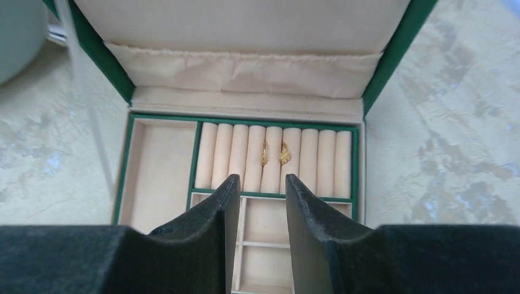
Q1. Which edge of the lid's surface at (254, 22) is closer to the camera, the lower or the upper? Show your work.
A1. Normal (right, down, forward): x=-0.06, y=0.86, z=-0.51
Result: The upper edge

